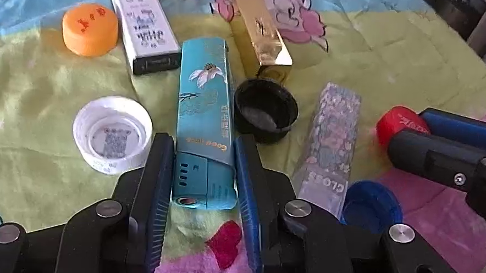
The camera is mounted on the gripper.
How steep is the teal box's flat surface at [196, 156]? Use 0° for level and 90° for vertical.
14 deg.

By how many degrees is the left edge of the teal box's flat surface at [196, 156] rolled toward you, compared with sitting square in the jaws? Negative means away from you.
-1

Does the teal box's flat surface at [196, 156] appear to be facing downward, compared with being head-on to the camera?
No.

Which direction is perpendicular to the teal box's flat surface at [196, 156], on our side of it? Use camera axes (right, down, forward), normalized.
[0.08, -0.43, -0.90]

